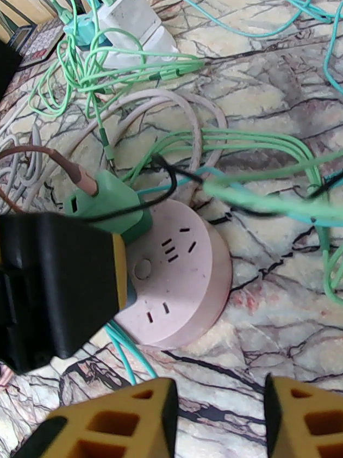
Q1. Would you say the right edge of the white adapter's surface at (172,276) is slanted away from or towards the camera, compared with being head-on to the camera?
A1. Towards.

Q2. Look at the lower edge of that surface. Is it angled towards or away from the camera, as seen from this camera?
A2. Towards.

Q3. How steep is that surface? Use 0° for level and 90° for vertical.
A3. 4°.

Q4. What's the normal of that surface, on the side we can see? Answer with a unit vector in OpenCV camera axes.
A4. [-0.48, -0.34, -0.81]

